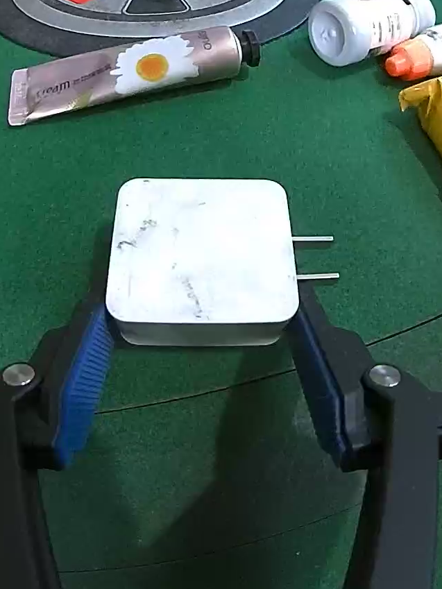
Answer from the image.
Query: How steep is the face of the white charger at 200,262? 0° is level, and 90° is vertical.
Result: 3°
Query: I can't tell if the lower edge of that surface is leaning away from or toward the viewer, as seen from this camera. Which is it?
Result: toward
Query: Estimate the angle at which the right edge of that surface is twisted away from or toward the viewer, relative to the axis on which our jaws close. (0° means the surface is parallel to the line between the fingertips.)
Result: 0°
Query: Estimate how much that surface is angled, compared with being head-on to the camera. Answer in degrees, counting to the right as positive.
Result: 0
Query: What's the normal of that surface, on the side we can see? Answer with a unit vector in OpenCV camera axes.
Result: (0.05, -0.37, -0.93)
